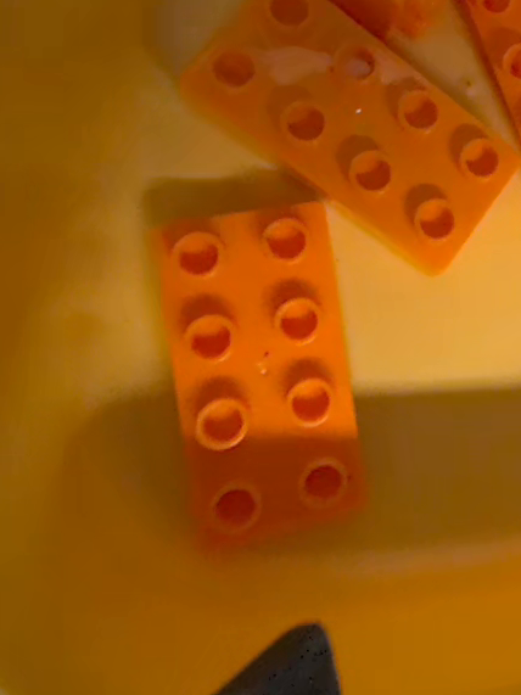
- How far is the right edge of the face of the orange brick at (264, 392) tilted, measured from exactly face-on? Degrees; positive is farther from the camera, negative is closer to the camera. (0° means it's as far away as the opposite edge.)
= -5
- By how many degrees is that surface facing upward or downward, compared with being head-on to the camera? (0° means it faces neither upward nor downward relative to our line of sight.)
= 4 degrees down
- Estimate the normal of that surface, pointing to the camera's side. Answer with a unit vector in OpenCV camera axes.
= [-0.10, 0.03, -1.00]
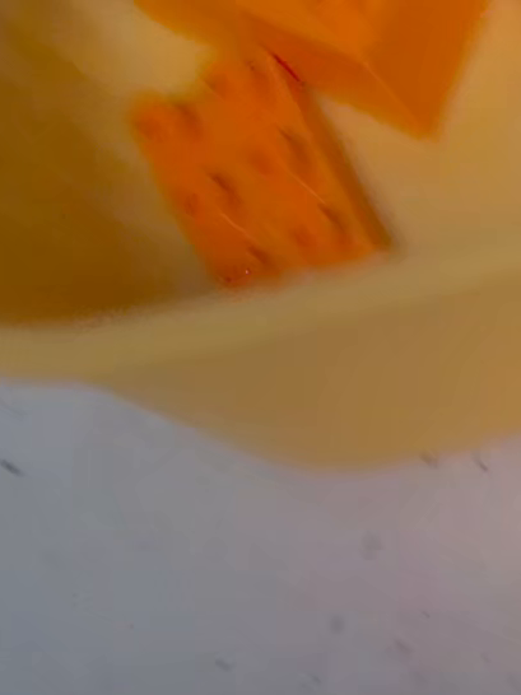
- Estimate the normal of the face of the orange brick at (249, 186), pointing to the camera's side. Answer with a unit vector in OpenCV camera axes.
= [-0.62, -0.30, -0.73]
